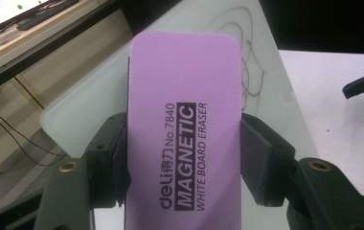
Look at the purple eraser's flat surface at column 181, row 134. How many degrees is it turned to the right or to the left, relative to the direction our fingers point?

right by 4°

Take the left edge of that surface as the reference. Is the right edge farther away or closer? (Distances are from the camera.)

farther away

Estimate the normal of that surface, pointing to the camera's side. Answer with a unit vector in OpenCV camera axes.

(0.17, -0.06, -0.98)

